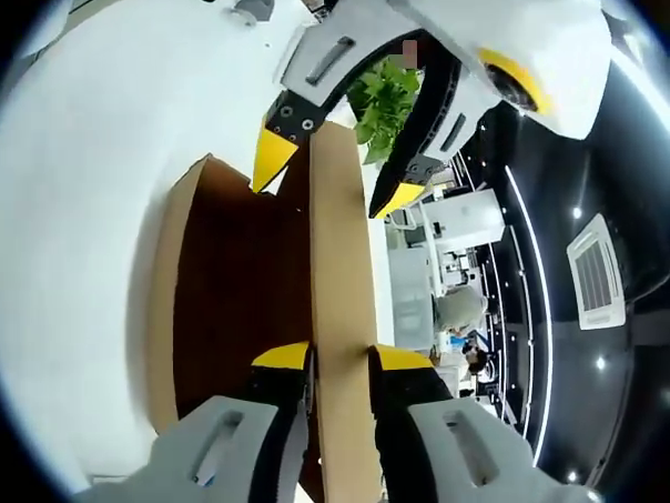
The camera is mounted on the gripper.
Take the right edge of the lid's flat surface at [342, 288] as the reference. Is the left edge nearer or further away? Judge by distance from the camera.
Nearer.
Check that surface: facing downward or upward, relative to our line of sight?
Upward.
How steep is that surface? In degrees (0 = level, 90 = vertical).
37°.
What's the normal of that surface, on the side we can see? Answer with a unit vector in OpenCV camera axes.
[0.38, -0.31, -0.87]
